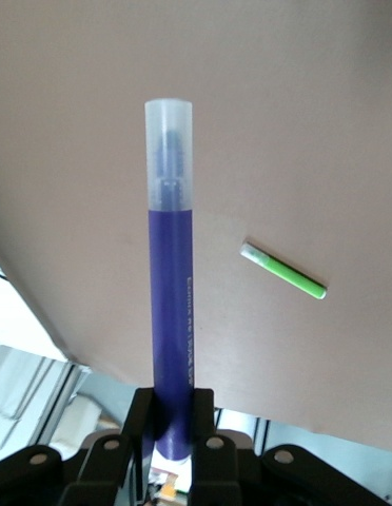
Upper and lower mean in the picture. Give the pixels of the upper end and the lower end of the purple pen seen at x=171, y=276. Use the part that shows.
x=168, y=99 and x=174, y=460
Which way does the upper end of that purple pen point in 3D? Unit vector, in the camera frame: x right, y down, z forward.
x=-0.01, y=-0.98, z=-0.18
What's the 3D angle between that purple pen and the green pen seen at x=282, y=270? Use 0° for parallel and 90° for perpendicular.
59 degrees
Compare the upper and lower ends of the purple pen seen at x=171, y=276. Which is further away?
The lower end
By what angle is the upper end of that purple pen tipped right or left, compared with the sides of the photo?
Left by 1 degree
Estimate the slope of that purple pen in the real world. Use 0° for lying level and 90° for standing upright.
42 degrees
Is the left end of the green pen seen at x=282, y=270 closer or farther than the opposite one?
Closer
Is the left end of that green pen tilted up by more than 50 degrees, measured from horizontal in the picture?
No
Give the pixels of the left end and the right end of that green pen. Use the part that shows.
x=241, y=247 and x=325, y=295
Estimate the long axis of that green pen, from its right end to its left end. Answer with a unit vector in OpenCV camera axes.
x=-0.85, y=-0.47, z=-0.21
